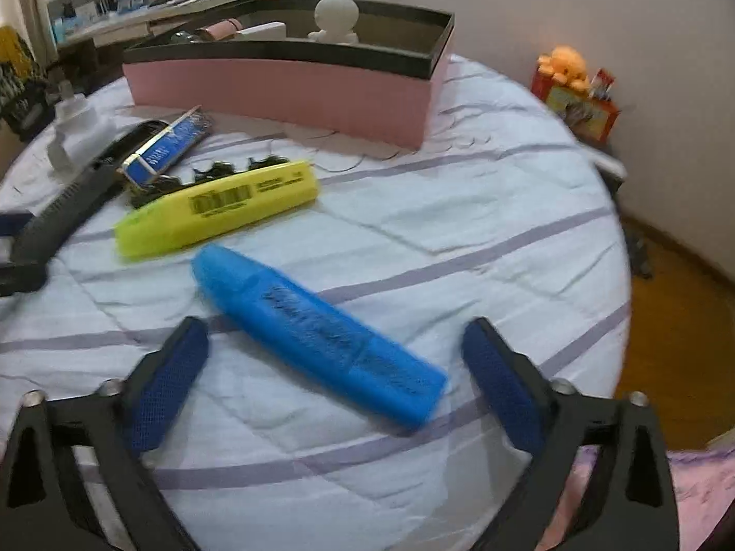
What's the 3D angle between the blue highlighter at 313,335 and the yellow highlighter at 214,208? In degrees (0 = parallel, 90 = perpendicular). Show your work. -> Ends: left 197,253; right 436,406
Axis, right to left (right, down, forward): x=-0.86, y=-0.47, z=0.20
Other ends: right 315,174; left 117,246
Other axis, left to right: x=0.89, y=-0.37, z=0.28
Result: 58°.
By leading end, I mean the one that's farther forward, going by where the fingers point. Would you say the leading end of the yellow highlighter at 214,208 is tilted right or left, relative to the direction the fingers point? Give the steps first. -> Ends: right 315,174; left 117,246
Axis, left to right (right, down, forward): x=0.89, y=-0.37, z=0.28
Fingers: x=-0.10, y=-0.38, z=0.92
Result: Right.
